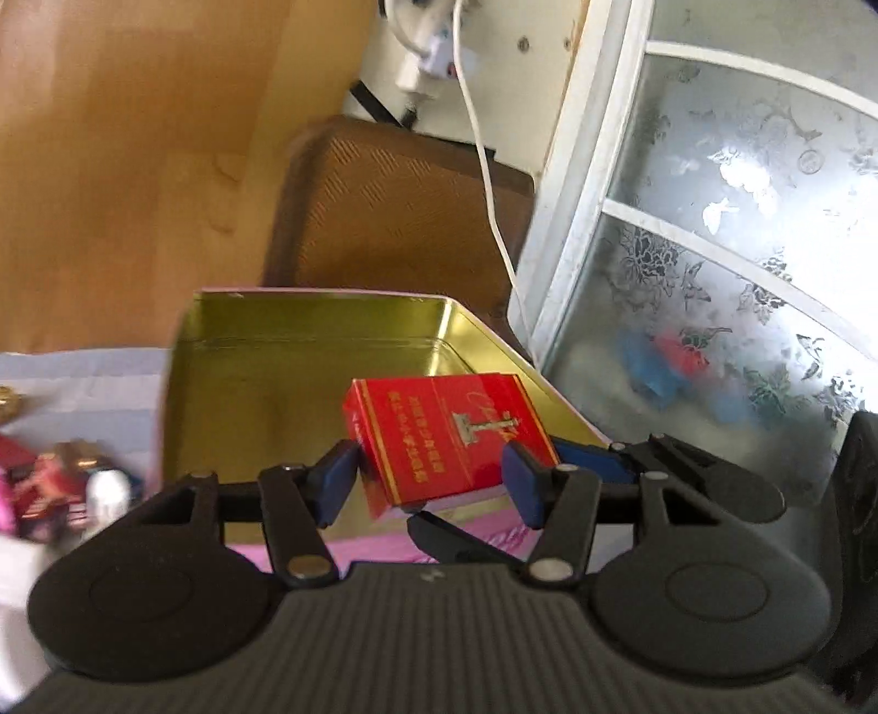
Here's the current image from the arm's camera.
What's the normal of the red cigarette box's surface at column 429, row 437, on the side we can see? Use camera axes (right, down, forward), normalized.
[0.31, -0.63, -0.72]
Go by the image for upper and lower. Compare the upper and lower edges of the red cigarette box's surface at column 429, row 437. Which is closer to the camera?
the lower edge
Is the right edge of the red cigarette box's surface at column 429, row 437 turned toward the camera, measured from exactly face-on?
no
